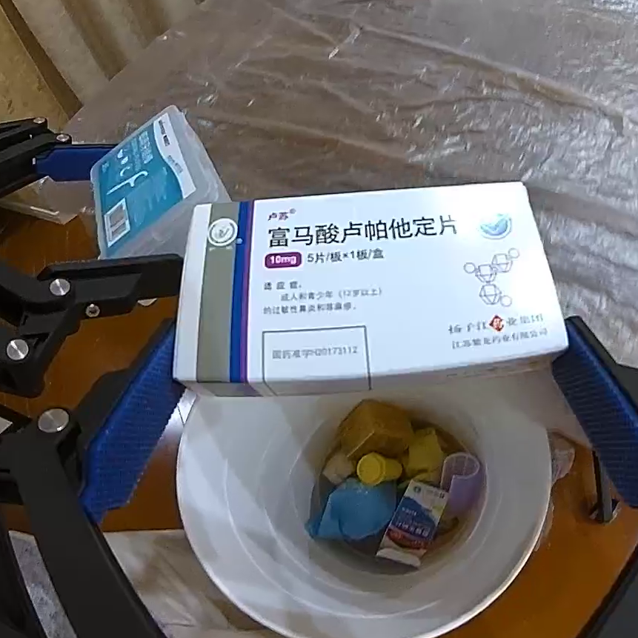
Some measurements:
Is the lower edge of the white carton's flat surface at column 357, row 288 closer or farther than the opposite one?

Closer

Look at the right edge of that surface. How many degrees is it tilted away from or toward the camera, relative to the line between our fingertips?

0 deg

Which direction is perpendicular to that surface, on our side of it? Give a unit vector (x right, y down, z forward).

(-0.11, -0.34, -0.93)

